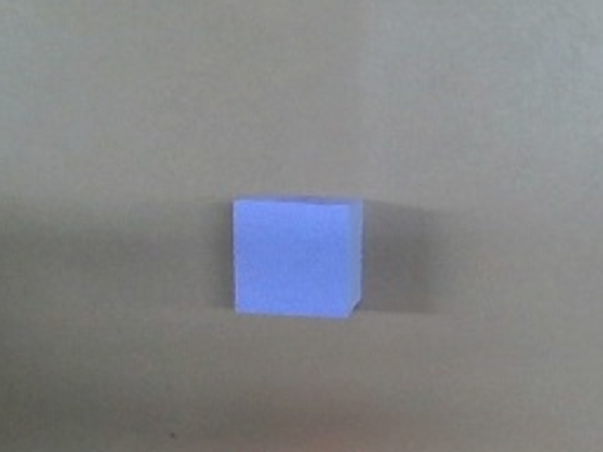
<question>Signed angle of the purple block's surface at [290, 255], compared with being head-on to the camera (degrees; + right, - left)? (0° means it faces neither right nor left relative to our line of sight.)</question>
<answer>-12</answer>
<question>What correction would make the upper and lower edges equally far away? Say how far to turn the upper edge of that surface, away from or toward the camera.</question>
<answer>turn it 8 degrees away from the camera</answer>
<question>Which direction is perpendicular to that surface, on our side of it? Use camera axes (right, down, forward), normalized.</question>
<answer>(-0.20, 0.10, -0.97)</answer>
